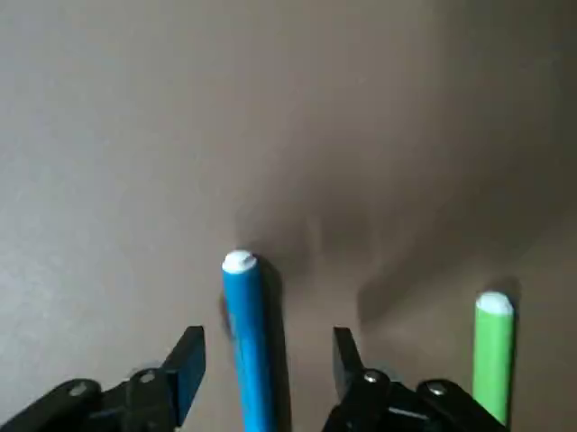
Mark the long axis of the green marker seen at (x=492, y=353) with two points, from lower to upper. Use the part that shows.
(x=490, y=420) and (x=495, y=292)
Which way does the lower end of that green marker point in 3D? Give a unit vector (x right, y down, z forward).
(0.13, 0.95, 0.28)
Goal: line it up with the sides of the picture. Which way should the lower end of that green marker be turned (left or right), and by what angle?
turn it right by 2 degrees
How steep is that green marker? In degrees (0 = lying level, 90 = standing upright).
3 degrees
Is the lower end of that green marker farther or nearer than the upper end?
farther
